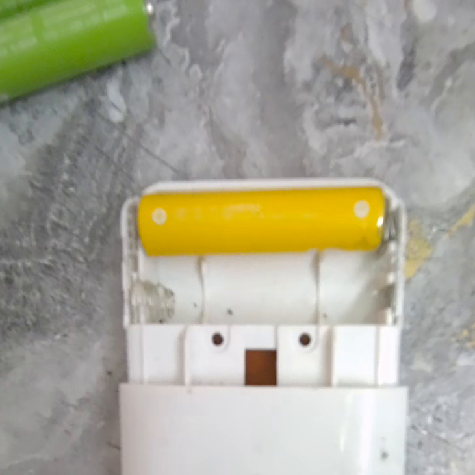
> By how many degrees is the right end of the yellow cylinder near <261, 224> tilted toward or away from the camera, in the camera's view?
4° toward the camera
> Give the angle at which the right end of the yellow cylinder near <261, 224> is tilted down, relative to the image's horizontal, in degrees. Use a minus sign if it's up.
-1
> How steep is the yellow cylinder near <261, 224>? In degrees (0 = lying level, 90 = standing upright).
4°
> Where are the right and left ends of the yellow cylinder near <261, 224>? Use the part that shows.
<385, 222> and <138, 227>
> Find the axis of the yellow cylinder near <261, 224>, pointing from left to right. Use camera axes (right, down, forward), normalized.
[0.99, -0.02, -0.11]
